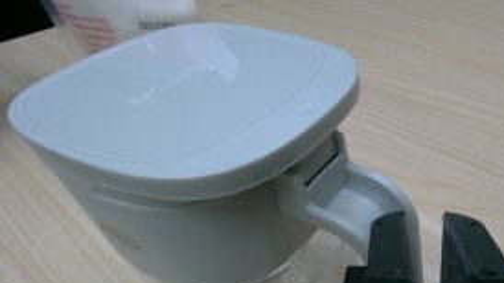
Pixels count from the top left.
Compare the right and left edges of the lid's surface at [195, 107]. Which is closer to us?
The right edge
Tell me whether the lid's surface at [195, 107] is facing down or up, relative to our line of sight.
Up
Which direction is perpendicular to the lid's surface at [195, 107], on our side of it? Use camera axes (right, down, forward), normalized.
[-0.23, -0.81, -0.54]
